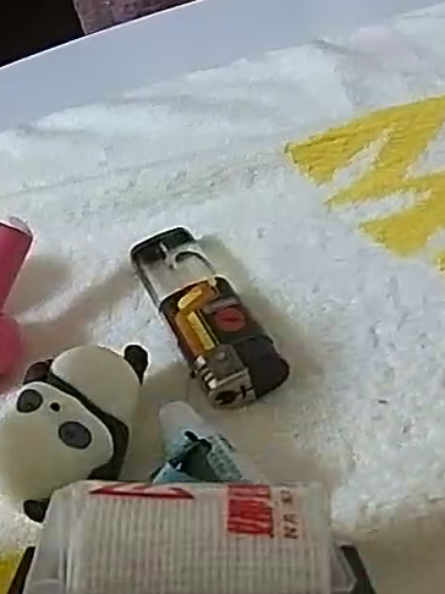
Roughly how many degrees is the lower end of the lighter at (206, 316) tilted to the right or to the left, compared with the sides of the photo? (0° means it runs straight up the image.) 33 degrees right
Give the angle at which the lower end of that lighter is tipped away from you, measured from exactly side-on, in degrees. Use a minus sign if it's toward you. -55
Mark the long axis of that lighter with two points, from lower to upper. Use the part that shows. (260, 399) and (151, 234)
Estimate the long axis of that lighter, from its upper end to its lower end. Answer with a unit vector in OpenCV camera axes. [0.35, 0.48, -0.81]
